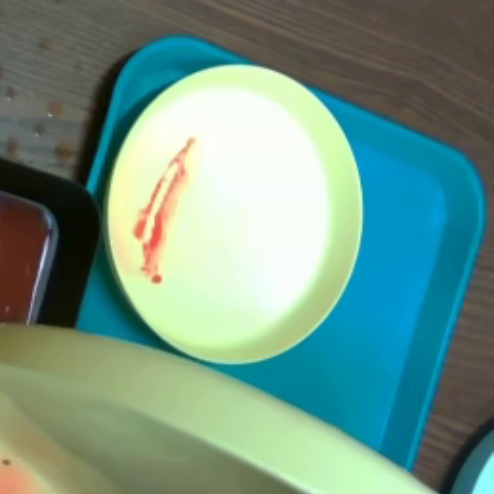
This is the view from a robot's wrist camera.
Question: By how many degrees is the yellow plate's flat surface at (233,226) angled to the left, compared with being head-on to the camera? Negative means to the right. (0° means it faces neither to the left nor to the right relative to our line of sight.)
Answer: -40

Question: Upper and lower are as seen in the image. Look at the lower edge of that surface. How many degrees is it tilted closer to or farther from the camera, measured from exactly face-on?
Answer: Closer to the camera by 5°.

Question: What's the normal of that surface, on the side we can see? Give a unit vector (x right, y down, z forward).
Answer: [0.66, -0.04, -0.75]

